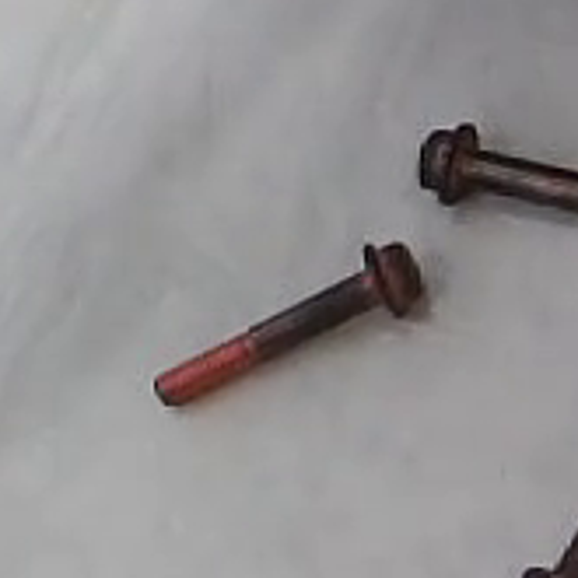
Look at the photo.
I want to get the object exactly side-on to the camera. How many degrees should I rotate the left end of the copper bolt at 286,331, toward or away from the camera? turn it toward the camera by 13°
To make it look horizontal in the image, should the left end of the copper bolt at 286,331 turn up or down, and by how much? turn it up by 28°
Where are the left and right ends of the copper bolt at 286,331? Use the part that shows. 159,397 and 416,263
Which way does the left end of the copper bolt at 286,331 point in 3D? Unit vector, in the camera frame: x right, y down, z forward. (-0.86, 0.45, 0.22)
